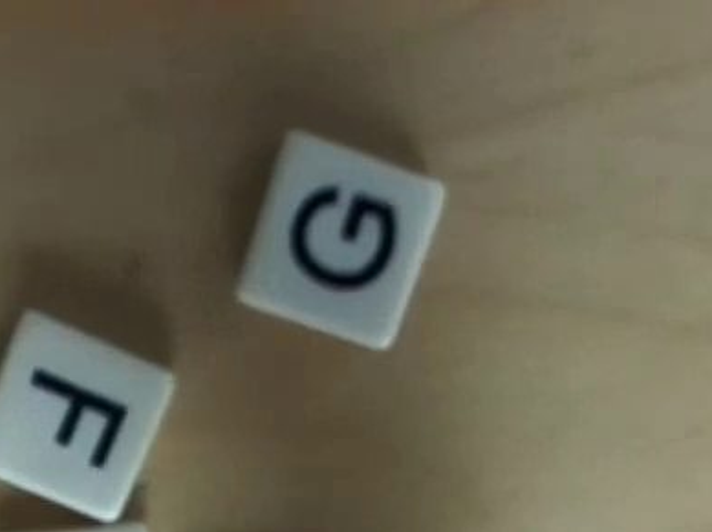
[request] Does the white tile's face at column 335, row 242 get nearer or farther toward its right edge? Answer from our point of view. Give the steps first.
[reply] Normal (right, down, forward): x=0.17, y=0.06, z=-0.98
Result: Farther
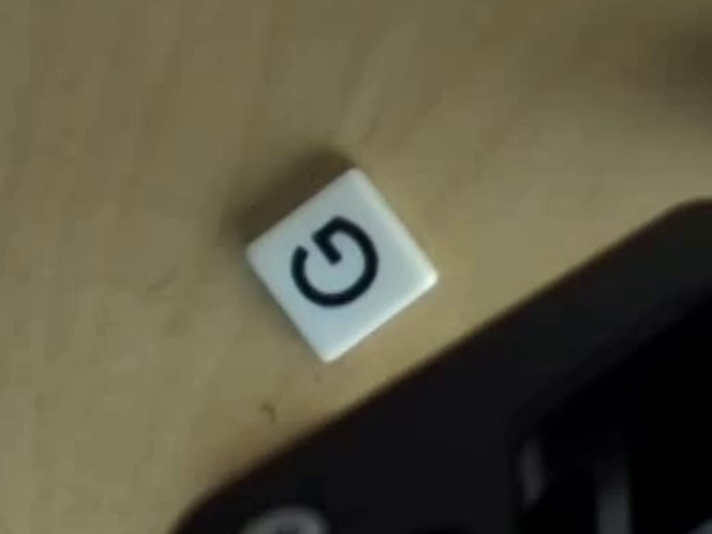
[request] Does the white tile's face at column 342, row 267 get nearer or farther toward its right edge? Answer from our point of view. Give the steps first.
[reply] Normal (right, down, forward): x=-0.26, y=0.23, z=-0.94
Result: Nearer
